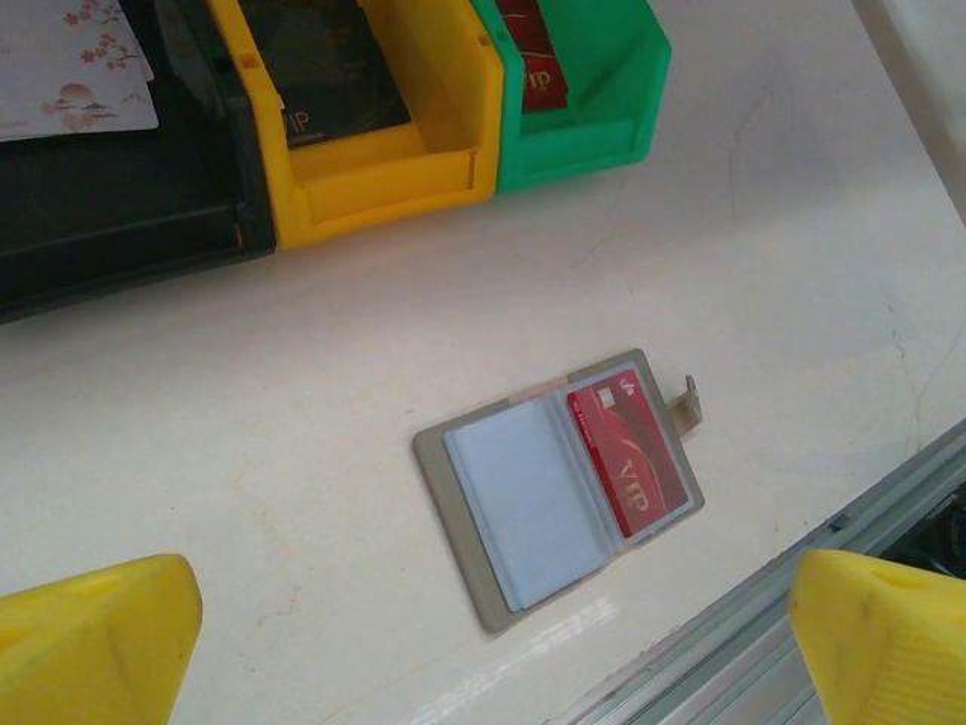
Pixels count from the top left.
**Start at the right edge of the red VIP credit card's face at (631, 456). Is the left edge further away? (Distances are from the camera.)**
No

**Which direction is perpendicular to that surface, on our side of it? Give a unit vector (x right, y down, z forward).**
x=0.44, y=-0.27, z=-0.86

